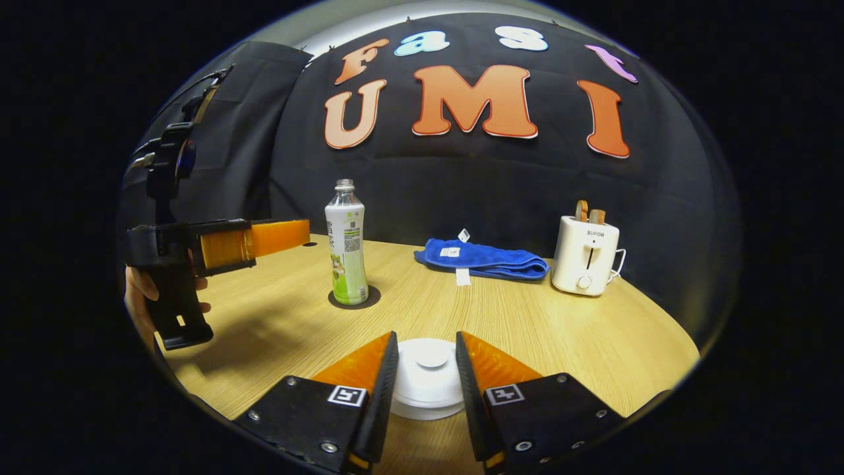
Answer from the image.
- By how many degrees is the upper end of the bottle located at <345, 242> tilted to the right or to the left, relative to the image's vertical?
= 5° left.
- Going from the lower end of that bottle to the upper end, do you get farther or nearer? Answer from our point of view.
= Nearer.
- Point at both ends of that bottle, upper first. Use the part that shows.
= <343, 179> and <354, 304>
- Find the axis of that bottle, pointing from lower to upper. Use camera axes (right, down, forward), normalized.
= (0.01, -0.98, -0.22)
